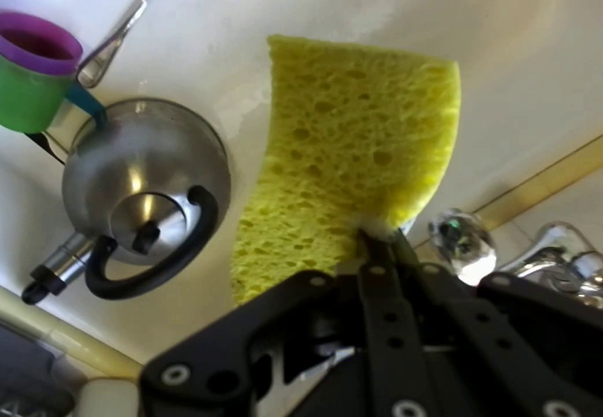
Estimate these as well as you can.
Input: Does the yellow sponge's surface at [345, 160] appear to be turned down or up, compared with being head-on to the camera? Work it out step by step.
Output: Normal (right, down, forward): x=-0.06, y=0.31, z=-0.95
Result: Down
